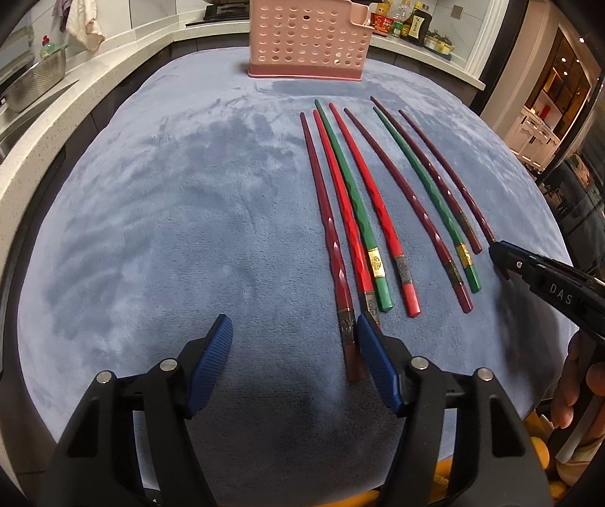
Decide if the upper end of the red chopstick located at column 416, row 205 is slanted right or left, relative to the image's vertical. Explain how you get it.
Ends: upper column 344, row 109; lower column 469, row 312
Result: left
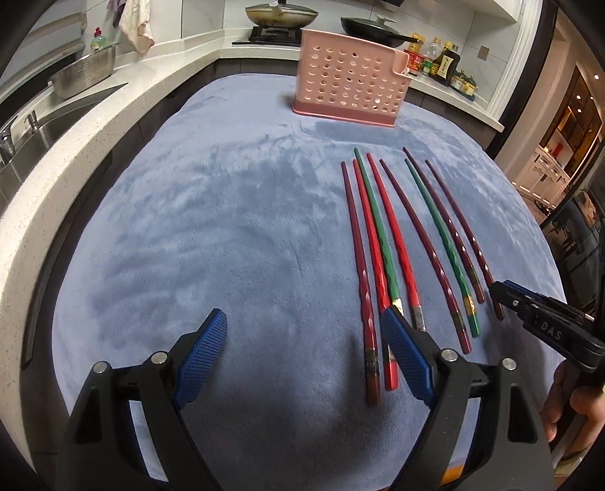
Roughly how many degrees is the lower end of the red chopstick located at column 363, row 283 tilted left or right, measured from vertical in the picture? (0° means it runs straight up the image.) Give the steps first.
Ends: lower column 374, row 406; upper column 342, row 161
Result: right by 7 degrees
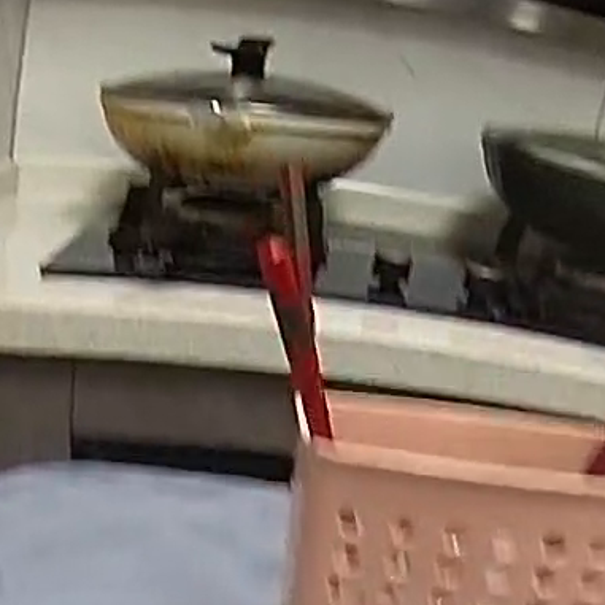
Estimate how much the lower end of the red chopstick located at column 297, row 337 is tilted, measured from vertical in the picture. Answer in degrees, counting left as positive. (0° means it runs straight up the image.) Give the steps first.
Ends: lower column 323, row 442; upper column 272, row 234
Result: -14
